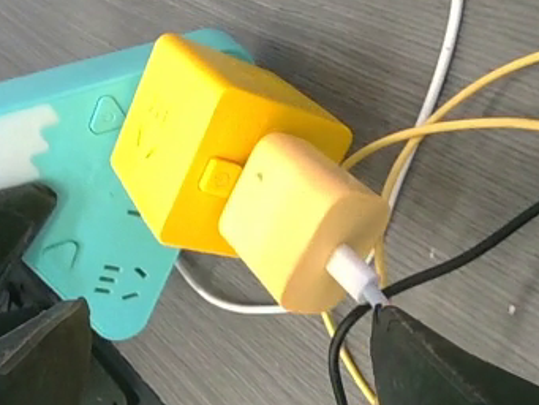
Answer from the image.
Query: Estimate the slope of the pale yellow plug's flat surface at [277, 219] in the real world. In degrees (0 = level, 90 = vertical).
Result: 13 degrees
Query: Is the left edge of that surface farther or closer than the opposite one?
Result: Farther
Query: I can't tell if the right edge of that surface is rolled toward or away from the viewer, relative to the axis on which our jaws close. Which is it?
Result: Toward
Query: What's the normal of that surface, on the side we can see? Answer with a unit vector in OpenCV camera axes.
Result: x=-0.71, y=-0.14, z=-0.69
